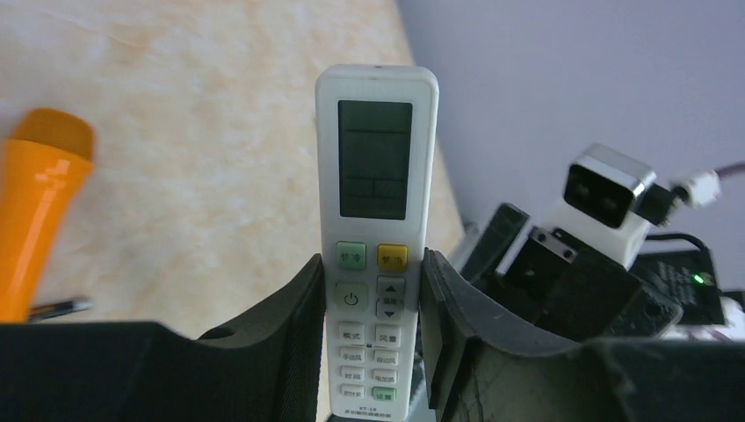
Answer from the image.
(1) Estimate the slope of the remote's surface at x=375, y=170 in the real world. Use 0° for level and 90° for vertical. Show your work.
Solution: Normal (right, down, forward): [-0.05, 0.46, -0.89]
Up: [0.80, -0.12, -0.59]
Result: 64 degrees.
